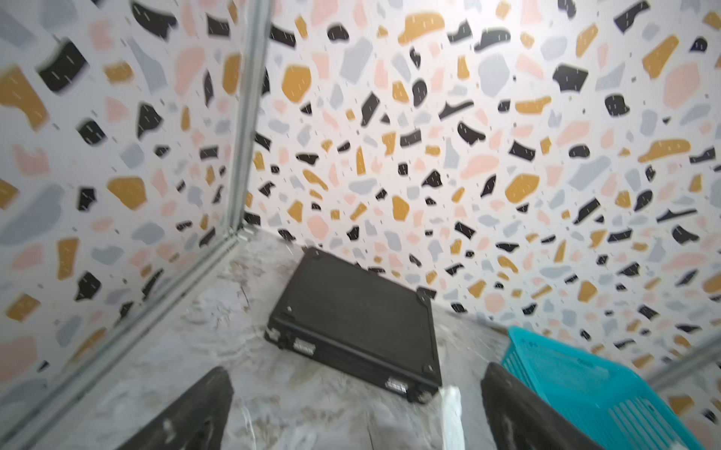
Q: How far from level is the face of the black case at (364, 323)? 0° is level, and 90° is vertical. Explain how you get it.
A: Normal (right, down, forward): [0.38, -0.79, -0.48]
Up: [0.35, -0.80, -0.48]
Result: 2°
